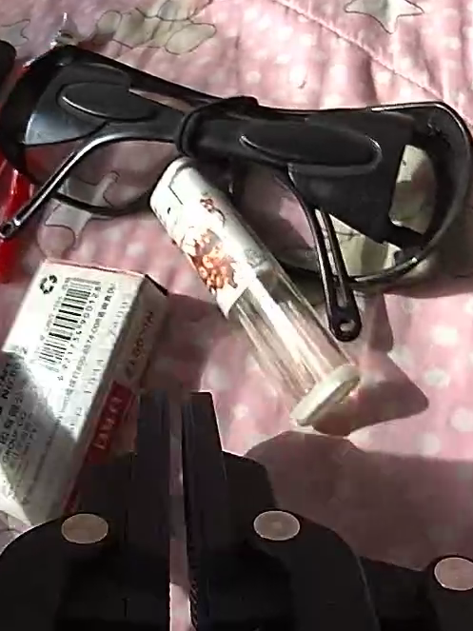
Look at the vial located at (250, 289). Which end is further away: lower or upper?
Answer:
Upper.
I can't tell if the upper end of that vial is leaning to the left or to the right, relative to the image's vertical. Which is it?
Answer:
Left.
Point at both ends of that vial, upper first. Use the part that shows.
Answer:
(159, 171) and (339, 408)
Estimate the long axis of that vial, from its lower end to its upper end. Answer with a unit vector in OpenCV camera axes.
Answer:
[-0.53, -0.74, 0.41]
